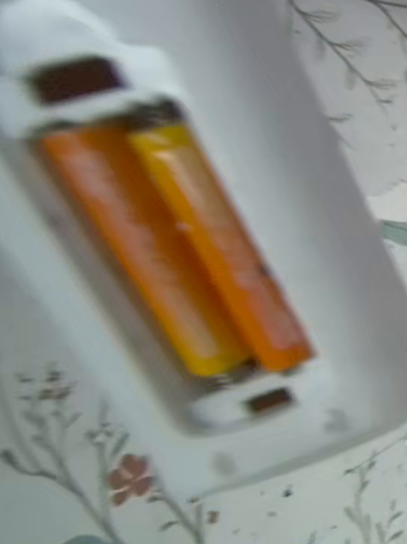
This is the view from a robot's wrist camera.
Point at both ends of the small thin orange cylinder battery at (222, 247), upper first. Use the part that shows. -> (142, 111) and (293, 368)
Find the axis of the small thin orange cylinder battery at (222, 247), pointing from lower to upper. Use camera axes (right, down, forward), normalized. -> (-0.43, -0.90, -0.01)
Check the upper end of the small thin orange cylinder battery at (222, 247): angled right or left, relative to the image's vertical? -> Left.
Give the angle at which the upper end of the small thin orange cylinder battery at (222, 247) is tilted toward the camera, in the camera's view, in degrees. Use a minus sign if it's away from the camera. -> 0
